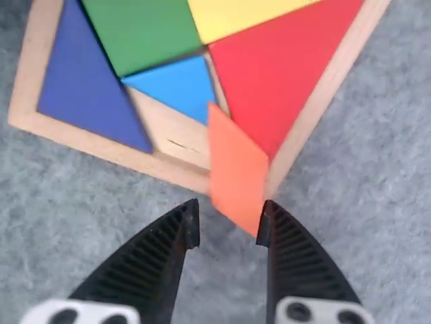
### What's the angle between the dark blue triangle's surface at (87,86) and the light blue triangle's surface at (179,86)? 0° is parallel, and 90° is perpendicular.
3°

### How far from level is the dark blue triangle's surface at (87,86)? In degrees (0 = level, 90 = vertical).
1°

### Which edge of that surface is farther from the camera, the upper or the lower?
Lower

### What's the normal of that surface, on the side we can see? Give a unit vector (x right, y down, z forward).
x=0.10, y=0.39, z=-0.91

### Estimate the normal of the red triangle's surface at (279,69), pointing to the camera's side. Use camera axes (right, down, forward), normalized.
x=0.13, y=0.39, z=-0.91

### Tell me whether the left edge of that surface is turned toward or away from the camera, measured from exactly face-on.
Toward

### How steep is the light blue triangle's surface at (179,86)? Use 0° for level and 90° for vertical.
3°

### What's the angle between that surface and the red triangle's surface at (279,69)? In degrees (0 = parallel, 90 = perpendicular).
4°

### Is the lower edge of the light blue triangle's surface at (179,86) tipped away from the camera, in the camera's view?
Yes

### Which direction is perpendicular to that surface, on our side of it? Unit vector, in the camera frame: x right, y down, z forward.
x=0.11, y=0.44, z=-0.89

